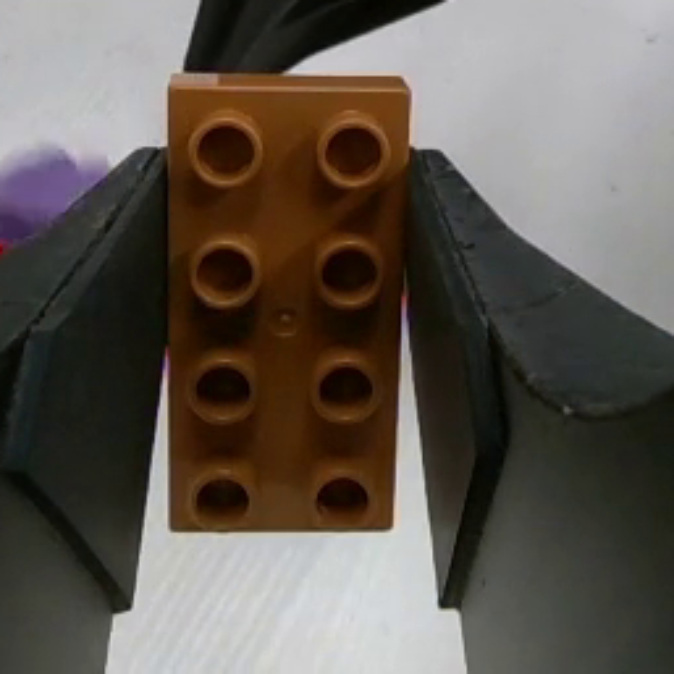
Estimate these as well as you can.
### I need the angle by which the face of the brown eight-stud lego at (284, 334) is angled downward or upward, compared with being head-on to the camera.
down by 21 deg

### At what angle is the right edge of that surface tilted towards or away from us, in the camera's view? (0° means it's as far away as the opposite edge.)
away by 1 deg

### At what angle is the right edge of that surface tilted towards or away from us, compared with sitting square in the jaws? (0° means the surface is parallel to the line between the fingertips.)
away by 3 deg

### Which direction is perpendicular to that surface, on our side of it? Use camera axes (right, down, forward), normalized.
[0.07, 0.36, -0.93]

